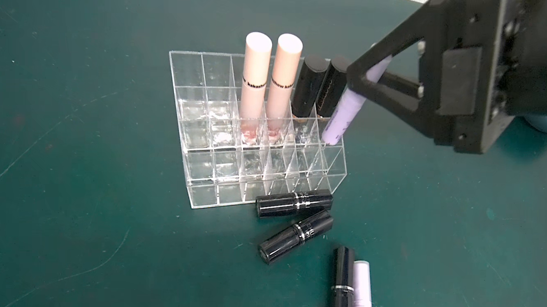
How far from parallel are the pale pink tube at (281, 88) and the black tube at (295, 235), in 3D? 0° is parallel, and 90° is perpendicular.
84 deg.

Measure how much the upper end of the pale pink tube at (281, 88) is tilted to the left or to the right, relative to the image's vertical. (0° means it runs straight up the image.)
12 deg right.

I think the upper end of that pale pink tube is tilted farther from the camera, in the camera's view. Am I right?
No.

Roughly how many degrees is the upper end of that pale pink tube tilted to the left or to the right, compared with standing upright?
0 deg.

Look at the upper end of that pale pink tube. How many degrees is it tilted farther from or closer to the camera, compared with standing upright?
3 deg farther.

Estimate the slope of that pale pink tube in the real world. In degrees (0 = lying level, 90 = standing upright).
87 deg.

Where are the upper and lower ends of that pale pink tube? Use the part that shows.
(292, 34) and (271, 135)

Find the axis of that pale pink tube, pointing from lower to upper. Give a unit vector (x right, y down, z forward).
x=0.17, y=-0.63, z=-0.76

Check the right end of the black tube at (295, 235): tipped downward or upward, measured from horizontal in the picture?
Up.

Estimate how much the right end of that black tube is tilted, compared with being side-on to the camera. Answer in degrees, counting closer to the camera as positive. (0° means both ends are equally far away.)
-19

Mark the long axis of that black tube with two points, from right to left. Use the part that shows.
(331, 215) and (260, 256)

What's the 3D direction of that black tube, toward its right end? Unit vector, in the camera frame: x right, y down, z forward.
x=0.86, y=-0.36, z=0.36

